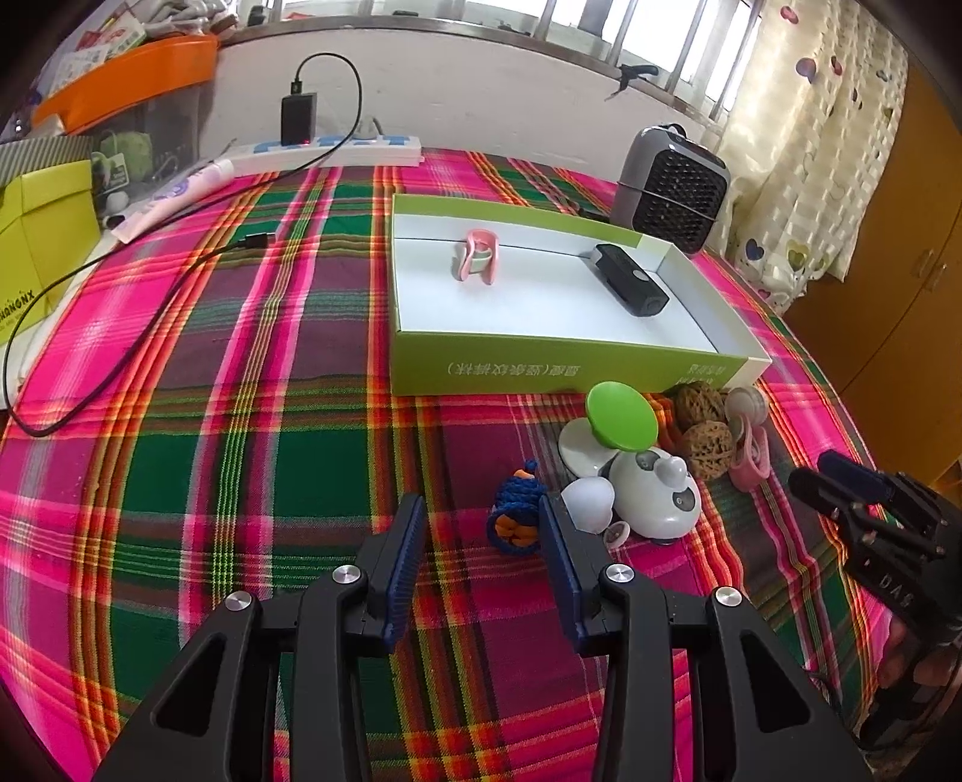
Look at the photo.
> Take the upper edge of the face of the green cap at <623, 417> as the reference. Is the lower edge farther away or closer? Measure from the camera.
Closer
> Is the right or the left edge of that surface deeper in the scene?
Right
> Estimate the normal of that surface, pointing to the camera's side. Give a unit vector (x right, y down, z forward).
x=0.21, y=-0.61, z=-0.76
